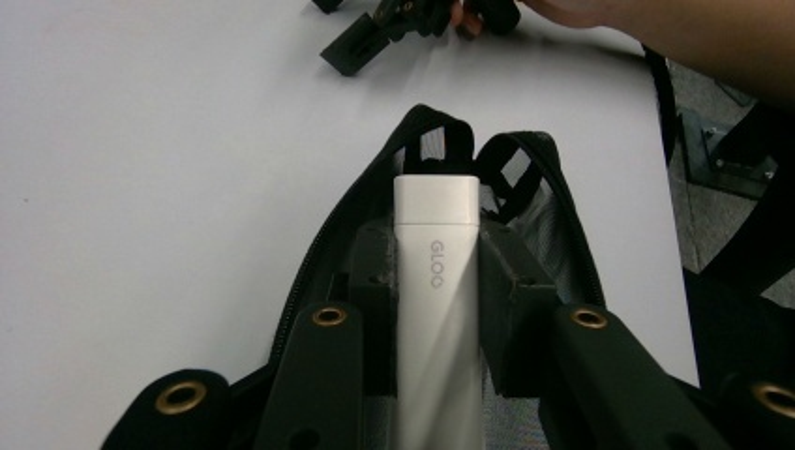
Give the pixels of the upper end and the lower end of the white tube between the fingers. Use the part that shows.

x=432, y=175 and x=444, y=449

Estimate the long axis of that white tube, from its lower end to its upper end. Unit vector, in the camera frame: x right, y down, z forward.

[-0.02, -0.98, 0.20]

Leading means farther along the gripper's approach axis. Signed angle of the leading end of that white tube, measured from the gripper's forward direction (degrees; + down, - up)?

-61

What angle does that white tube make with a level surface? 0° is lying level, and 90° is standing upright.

21°

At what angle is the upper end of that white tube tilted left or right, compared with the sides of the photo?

Left by 2°

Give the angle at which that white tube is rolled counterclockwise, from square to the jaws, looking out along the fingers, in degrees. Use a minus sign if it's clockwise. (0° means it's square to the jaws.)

2

